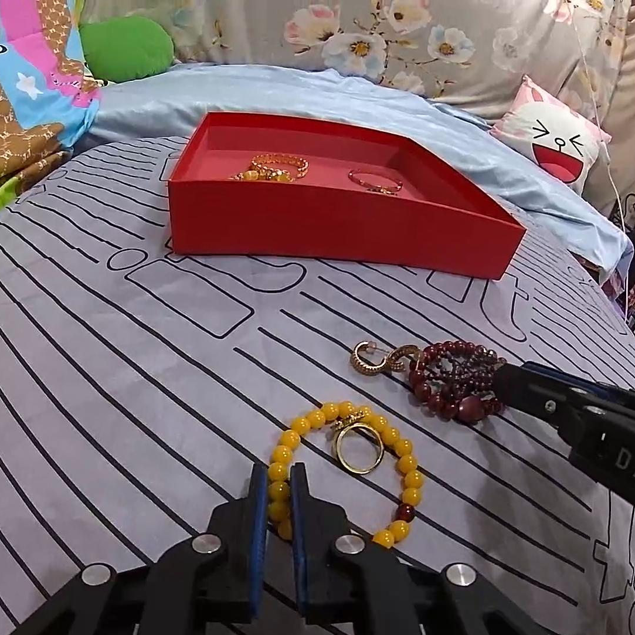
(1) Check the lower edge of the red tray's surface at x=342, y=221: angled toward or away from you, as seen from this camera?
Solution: Away
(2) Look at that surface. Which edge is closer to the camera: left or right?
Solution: Left
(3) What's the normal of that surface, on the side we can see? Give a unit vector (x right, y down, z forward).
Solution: x=0.15, y=0.71, z=-0.69
